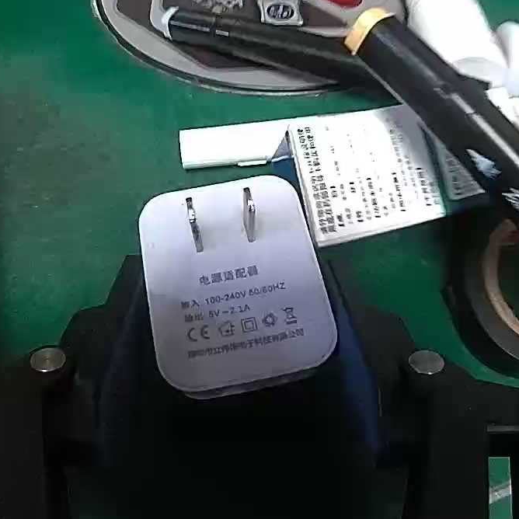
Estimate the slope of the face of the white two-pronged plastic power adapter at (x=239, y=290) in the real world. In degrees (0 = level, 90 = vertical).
6 deg

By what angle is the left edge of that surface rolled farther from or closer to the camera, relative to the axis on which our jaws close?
3 deg farther from the camera

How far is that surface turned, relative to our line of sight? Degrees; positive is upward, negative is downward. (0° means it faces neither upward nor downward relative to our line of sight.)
14

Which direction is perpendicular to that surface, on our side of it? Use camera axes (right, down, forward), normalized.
[0.01, -0.31, -0.95]

